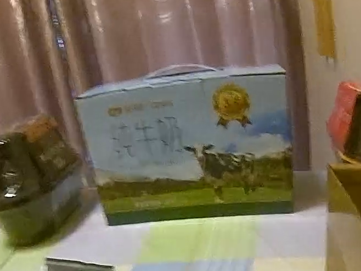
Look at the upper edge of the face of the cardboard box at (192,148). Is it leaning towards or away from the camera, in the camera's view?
Towards

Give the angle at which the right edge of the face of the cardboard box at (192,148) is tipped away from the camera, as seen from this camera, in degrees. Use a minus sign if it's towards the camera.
-6

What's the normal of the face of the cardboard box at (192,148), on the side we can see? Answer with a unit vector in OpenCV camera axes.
[-0.12, 0.26, -0.96]

